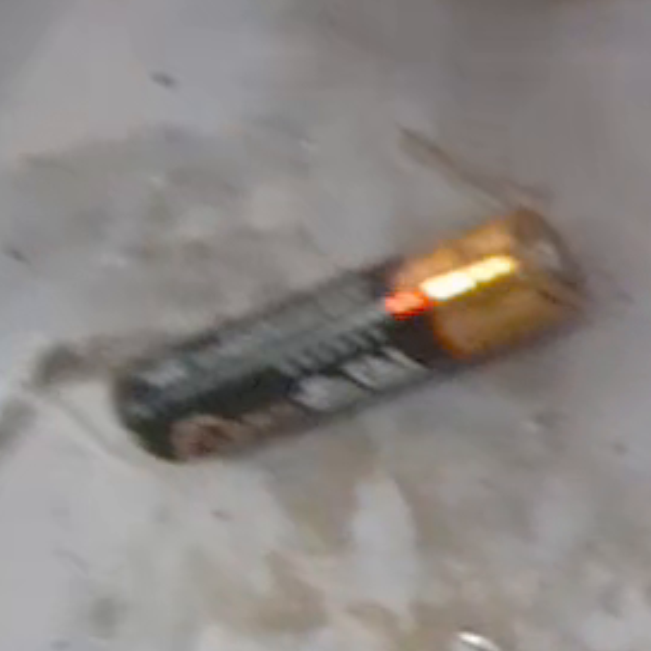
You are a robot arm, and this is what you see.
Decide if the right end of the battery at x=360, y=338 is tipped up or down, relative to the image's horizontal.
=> Up
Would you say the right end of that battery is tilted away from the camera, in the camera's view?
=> No
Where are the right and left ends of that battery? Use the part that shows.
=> x=569, y=256 and x=127, y=429
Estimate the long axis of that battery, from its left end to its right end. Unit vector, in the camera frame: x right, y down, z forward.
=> [0.76, -0.38, -0.52]
